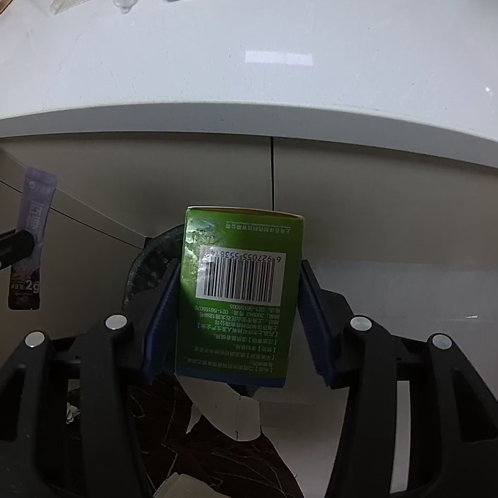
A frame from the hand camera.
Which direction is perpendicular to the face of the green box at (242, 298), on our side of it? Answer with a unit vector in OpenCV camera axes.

x=-0.04, y=0.03, z=-1.00

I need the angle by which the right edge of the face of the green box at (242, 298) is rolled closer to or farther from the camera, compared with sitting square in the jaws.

closer by 4 deg

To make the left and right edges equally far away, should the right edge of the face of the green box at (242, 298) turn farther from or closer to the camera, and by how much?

turn it farther from the camera by 4 deg

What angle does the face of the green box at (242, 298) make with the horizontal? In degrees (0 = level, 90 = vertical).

11 deg

